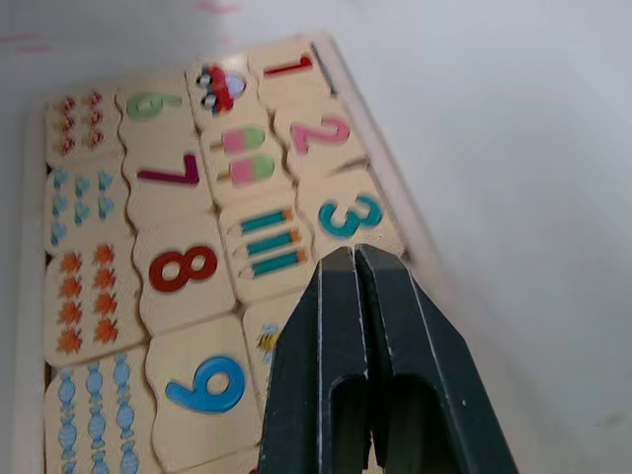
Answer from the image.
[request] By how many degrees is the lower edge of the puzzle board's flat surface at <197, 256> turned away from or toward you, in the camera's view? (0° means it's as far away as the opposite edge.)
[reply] Toward by 25°.
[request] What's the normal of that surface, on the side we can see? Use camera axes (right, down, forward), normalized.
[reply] x=-0.04, y=-0.45, z=-0.89
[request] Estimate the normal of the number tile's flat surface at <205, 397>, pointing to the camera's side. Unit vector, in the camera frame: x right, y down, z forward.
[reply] x=-0.04, y=-0.44, z=-0.89
